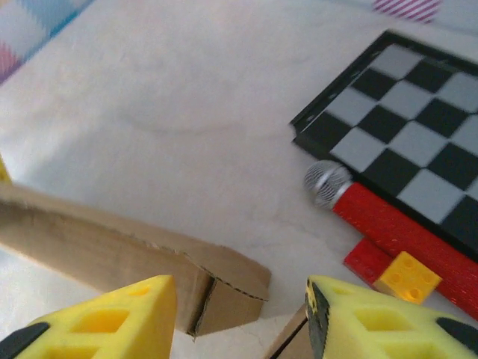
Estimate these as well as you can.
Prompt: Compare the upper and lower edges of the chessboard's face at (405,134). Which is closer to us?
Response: lower

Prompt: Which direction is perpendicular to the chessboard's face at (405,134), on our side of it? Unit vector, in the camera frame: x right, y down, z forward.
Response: [-0.24, -0.42, -0.88]

